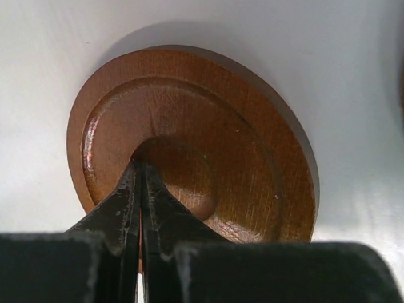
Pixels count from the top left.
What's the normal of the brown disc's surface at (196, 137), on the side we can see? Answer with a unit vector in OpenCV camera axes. x=-0.41, y=0.33, z=-0.85
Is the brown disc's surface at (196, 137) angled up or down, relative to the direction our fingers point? Up.
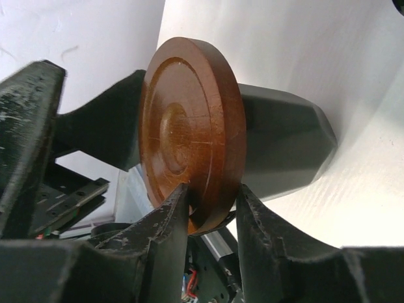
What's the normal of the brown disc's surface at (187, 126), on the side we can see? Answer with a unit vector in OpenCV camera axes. x=-0.85, y=0.07, z=-0.52
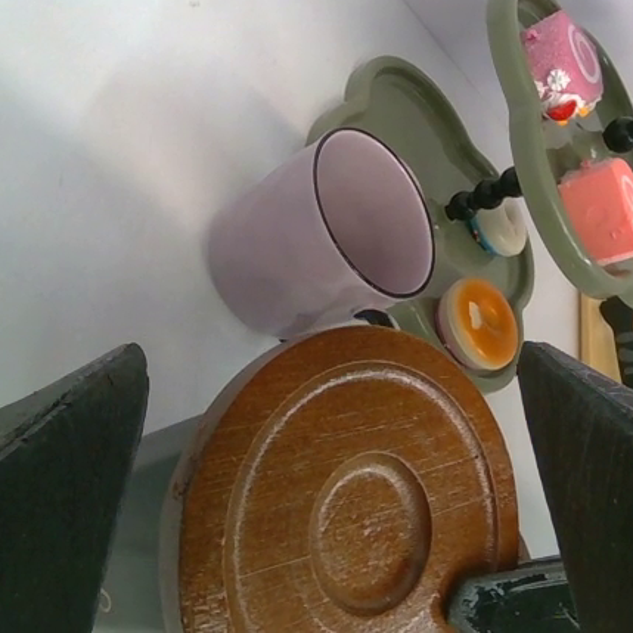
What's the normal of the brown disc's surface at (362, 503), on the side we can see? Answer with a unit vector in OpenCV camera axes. x=0.47, y=-0.18, z=-0.87
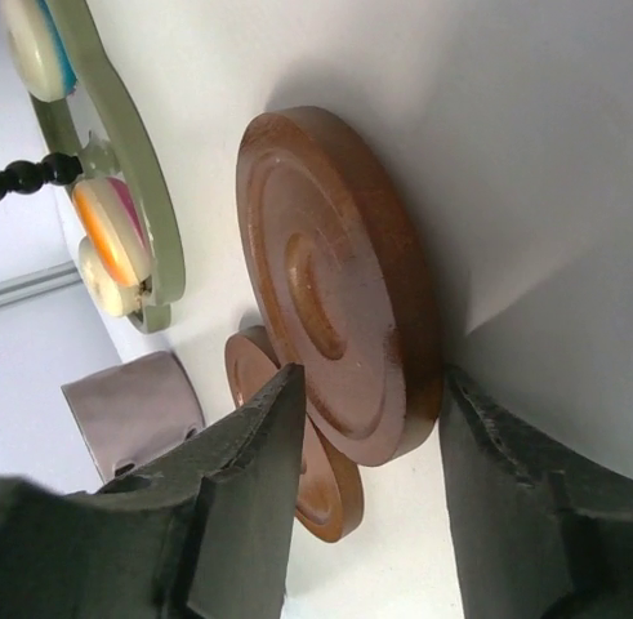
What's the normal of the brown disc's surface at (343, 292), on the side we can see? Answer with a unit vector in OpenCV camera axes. x=-0.87, y=0.32, z=-0.39
